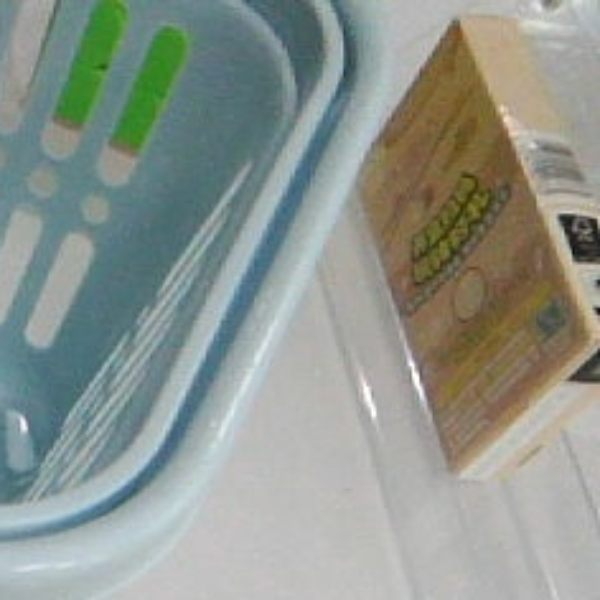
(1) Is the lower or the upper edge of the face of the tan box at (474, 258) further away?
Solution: upper
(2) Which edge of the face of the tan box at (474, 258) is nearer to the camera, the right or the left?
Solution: right
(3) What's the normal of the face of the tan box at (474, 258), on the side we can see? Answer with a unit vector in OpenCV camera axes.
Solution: x=-0.88, y=-0.08, z=-0.48
